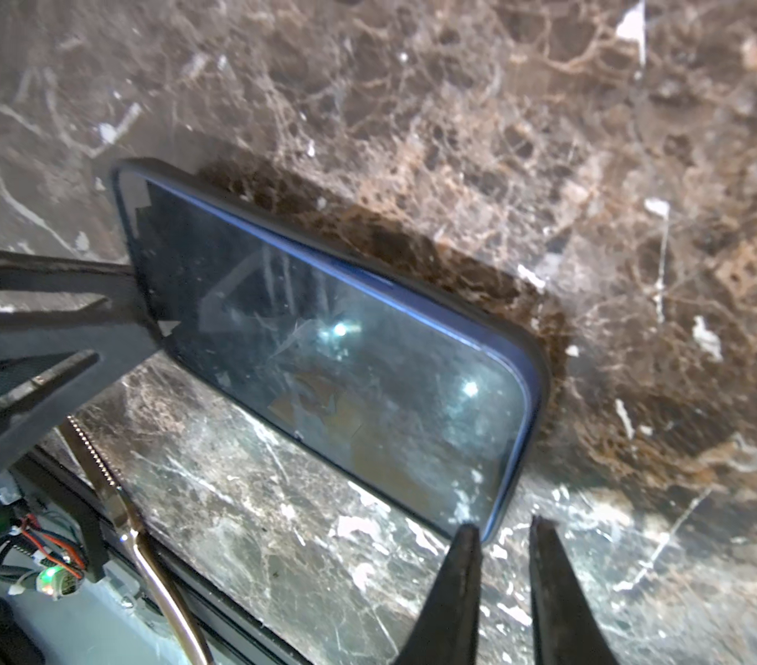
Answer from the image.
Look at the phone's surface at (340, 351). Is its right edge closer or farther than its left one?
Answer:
closer
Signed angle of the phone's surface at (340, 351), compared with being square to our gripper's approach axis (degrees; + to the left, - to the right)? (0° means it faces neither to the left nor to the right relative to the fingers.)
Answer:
23
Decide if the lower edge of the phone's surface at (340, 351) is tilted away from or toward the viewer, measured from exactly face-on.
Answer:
away
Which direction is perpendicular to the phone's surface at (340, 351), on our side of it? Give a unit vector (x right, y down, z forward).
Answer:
[-0.63, 0.40, -0.67]
